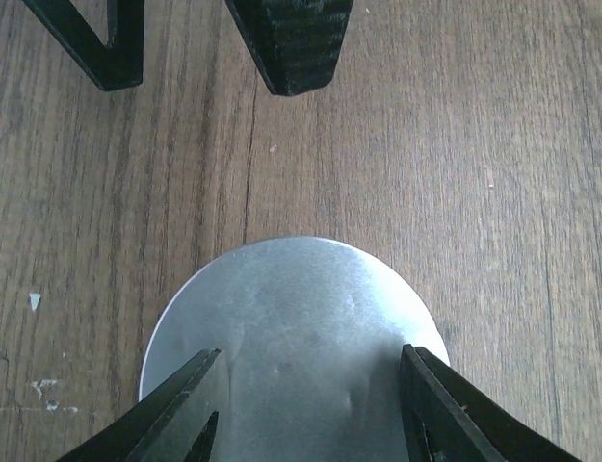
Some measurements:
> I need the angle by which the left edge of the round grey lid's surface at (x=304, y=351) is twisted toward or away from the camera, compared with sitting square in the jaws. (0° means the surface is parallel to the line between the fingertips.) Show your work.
Normal (right, down, forward): x=-0.04, y=-0.19, z=-0.98
Line between the fingertips: x=1.00, y=-0.01, z=-0.04
Result: 0°
